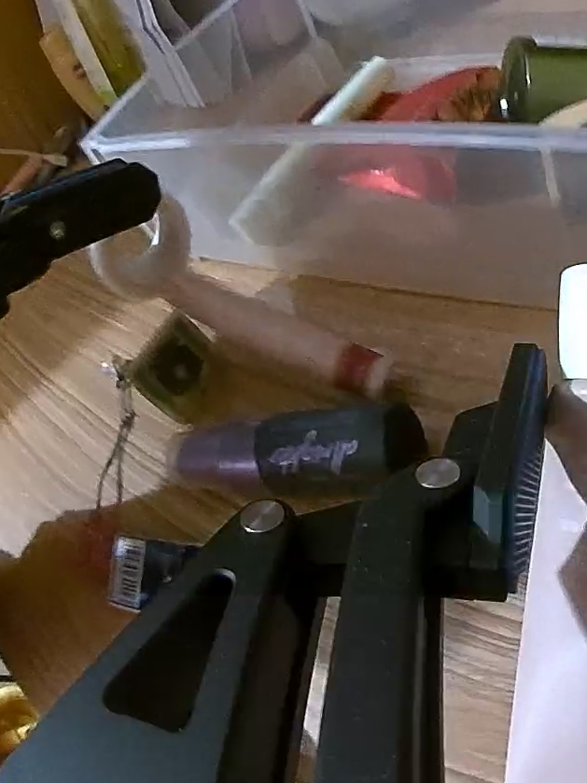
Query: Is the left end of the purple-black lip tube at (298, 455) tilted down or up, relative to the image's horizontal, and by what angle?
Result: Down by 6 deg.
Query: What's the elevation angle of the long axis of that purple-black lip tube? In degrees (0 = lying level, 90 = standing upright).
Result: 7 deg.
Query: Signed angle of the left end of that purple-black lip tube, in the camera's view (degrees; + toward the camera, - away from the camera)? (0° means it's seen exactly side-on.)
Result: -41
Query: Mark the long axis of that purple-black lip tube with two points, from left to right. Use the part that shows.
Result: (171, 466) and (425, 437)
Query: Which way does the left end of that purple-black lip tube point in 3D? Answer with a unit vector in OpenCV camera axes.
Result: [-0.77, 0.16, 0.61]
